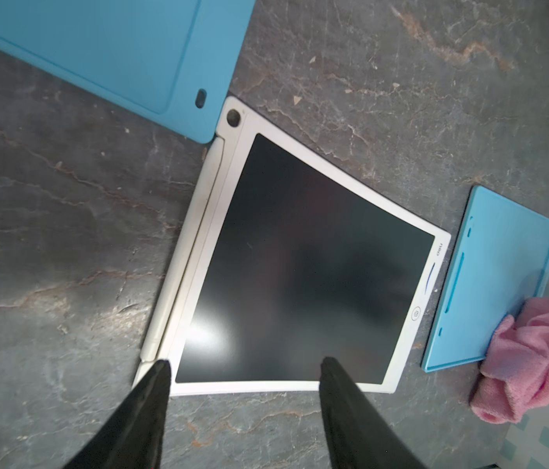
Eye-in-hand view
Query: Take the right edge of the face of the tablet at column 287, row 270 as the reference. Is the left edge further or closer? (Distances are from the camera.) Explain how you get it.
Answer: Normal (right, down, forward): [0.53, 0.21, -0.82]
Result: closer
